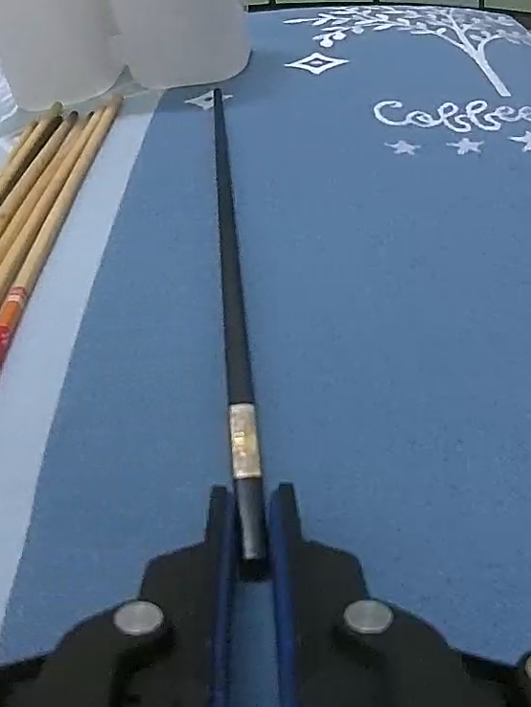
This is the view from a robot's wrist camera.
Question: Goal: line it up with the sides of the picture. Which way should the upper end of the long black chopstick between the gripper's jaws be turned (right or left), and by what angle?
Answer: Turn it 5 deg right

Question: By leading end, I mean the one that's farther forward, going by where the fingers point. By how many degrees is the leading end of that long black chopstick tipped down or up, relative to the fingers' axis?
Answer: 33 deg up

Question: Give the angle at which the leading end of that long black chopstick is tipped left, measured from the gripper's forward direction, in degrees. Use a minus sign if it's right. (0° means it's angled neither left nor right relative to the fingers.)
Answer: 5

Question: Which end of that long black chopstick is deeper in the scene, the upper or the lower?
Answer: Upper

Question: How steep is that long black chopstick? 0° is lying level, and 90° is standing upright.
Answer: 1 deg

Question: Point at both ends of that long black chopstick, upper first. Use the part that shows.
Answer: [217, 87] and [256, 580]

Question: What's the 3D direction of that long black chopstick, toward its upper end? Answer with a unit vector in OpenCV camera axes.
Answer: [-0.09, -0.73, 0.67]

